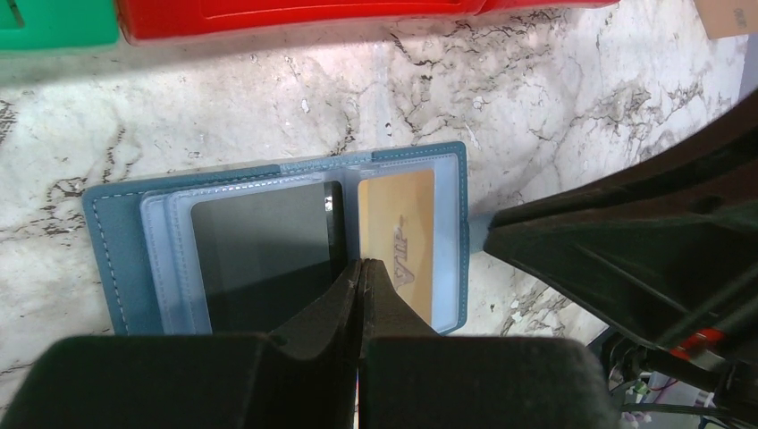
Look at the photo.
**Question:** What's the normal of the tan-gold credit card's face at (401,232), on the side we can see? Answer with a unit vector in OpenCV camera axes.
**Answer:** x=0.70, y=0.11, z=-0.71

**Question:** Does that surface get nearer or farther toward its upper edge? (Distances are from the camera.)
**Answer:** Nearer

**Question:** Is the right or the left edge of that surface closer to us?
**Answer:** Left

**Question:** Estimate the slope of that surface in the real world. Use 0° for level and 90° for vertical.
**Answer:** 8°

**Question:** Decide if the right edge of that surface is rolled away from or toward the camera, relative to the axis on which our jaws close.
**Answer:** Away

